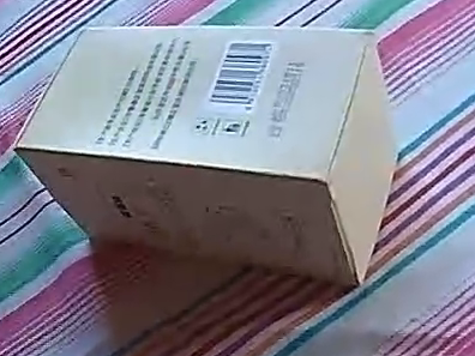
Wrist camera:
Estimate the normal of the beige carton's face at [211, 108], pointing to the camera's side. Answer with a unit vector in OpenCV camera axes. [-0.30, -0.56, -0.77]
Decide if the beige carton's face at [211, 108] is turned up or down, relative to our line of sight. up
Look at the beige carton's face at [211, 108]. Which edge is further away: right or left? left
